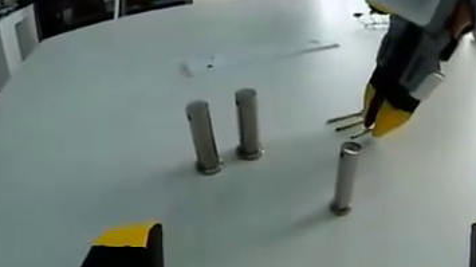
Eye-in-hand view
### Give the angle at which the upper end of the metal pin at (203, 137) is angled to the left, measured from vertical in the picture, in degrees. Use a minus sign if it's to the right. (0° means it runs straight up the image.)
13

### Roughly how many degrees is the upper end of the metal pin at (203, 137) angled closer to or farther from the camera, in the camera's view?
Closer to the camera by 36 deg.

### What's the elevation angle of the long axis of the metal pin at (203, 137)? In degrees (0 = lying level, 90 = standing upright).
89 deg.

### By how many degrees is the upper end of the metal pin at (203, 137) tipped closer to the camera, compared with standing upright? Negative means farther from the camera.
0

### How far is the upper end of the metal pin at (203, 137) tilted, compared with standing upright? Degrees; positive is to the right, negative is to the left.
-1

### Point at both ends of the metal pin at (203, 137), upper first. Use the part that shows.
(195, 101) and (212, 174)

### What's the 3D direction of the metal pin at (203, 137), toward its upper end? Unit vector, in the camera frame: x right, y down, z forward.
x=-0.11, y=-0.80, z=-0.59

